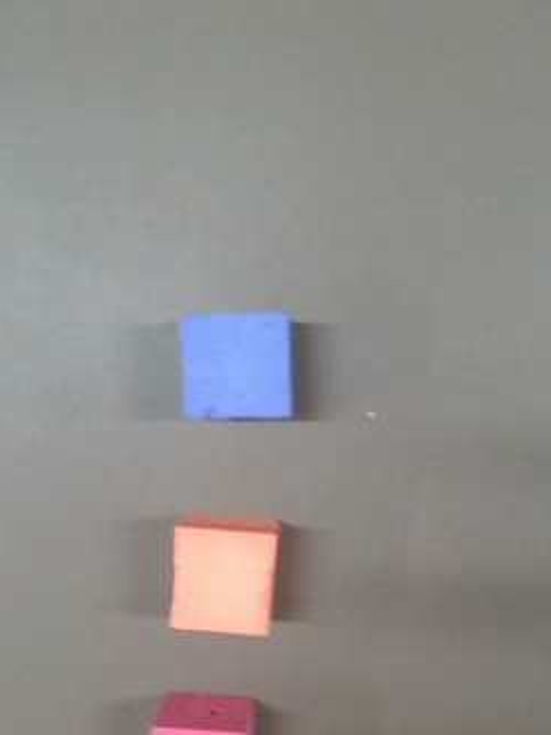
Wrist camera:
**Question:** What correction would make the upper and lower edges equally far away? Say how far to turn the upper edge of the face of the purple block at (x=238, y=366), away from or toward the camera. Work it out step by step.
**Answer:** Normal (right, down, forward): (-0.02, 0.00, -1.00)
Result: 0 deg

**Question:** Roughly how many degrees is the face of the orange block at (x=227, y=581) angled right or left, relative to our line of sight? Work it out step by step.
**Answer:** Normal (right, down, forward): (-0.03, 0.00, -1.00)
Result: left by 5 deg

